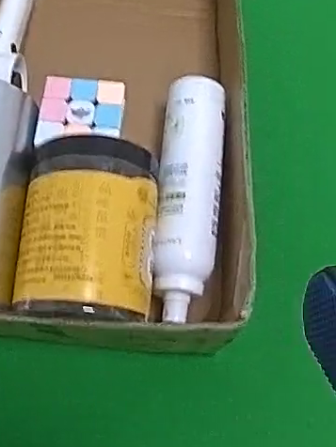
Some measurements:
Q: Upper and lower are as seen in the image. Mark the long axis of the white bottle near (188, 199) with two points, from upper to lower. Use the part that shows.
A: (195, 75) and (177, 323)
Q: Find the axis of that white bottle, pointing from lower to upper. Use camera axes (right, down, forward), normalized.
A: x=0.08, y=-0.94, z=0.32
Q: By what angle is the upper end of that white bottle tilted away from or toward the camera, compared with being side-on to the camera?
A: 22° away
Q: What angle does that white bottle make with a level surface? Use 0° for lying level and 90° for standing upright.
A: 3°
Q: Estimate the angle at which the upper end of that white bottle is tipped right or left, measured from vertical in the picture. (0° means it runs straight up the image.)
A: 4° right
